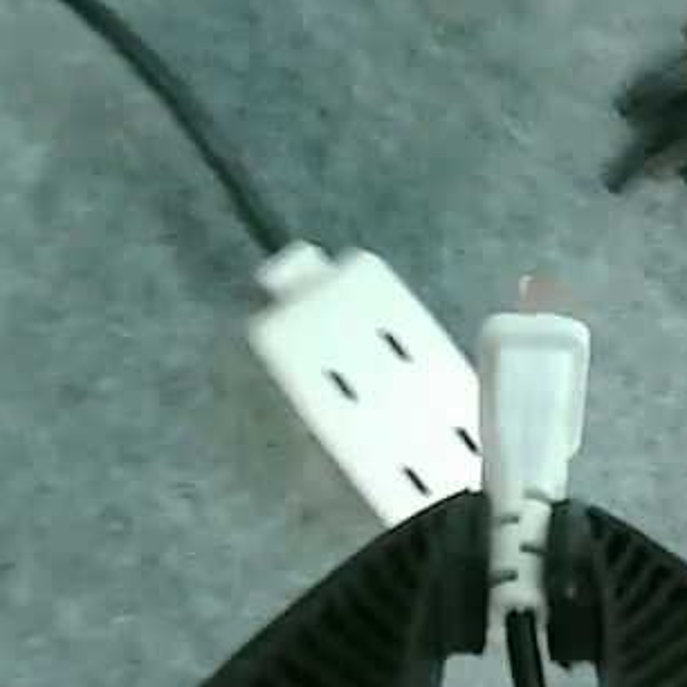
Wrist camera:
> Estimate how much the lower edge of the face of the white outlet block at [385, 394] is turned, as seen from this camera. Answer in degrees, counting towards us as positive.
1
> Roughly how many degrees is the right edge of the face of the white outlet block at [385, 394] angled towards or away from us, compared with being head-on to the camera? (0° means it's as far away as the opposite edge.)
Towards us by 4 deg.
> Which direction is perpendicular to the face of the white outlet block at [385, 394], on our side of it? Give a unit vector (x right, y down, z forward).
(-0.10, -0.06, -0.99)
